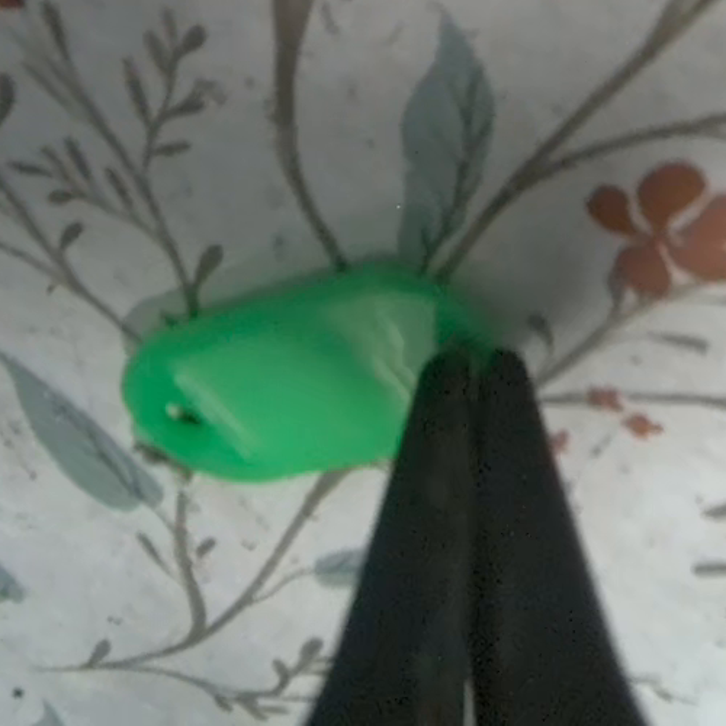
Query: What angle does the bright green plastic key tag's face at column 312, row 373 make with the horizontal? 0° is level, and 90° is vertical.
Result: 3 deg
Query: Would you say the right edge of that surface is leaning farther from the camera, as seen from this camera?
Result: no
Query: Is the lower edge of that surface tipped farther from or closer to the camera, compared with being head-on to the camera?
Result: farther
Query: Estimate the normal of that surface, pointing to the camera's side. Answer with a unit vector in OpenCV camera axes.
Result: [-0.27, 0.77, -0.58]
